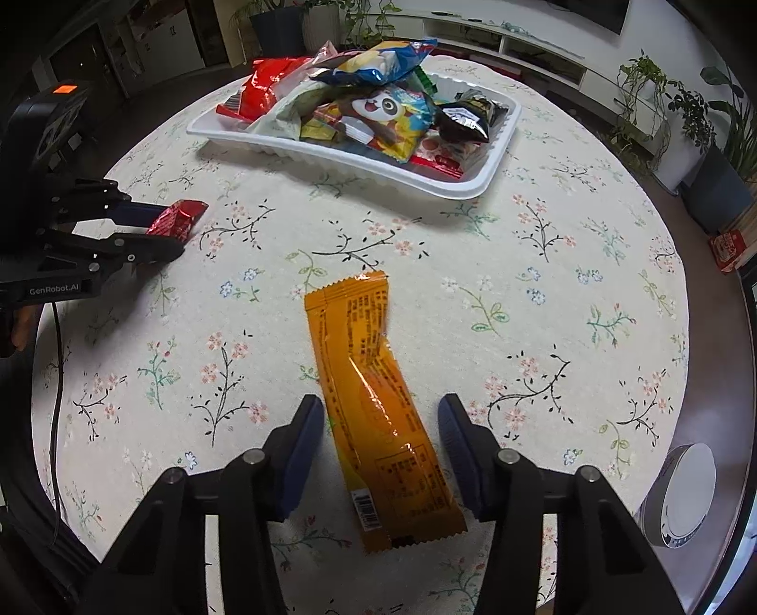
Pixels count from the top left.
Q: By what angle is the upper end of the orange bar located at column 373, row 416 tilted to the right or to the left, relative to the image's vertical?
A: 17 degrees left
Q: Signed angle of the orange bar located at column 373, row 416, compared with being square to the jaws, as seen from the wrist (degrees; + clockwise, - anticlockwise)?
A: -20
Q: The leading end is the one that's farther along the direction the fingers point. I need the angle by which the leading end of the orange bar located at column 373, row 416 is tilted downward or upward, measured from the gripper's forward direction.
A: 55 degrees up
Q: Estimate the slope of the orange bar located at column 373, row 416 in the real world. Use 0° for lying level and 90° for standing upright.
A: 0 degrees
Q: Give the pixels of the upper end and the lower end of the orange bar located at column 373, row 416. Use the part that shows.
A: column 335, row 280 and column 416, row 549
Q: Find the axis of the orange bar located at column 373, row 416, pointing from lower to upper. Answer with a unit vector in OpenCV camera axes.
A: [-0.29, -0.87, 0.40]
